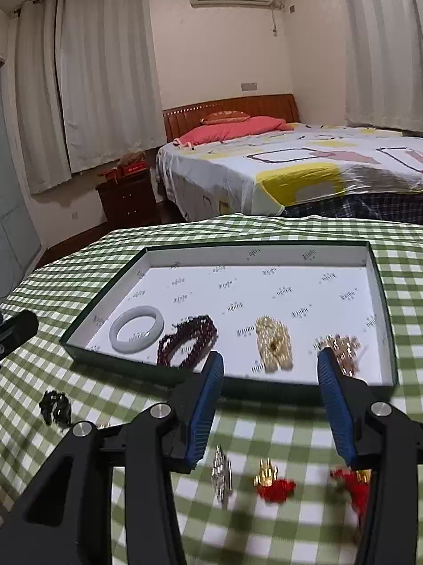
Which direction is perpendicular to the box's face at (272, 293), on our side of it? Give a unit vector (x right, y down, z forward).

x=-0.23, y=-0.82, z=-0.53

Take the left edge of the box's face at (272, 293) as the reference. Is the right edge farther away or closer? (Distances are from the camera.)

Closer

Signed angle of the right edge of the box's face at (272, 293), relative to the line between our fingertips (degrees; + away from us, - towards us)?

-7

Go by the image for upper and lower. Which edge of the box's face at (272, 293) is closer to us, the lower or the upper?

Lower

